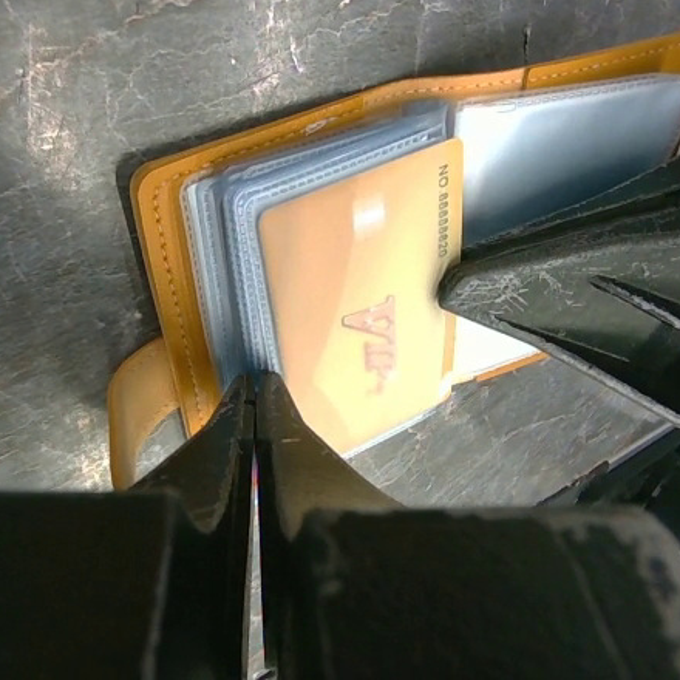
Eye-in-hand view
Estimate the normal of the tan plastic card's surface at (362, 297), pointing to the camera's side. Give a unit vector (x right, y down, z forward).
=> x=0.57, y=0.48, z=-0.66
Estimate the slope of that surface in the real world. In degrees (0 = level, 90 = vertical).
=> 4°
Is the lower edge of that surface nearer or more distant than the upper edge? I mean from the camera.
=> More distant
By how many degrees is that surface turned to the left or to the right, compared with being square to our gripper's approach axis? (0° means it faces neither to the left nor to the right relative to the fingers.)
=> Right by 30°
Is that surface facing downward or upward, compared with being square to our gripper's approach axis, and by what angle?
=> Up by 19°
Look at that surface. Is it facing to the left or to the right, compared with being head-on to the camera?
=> Right
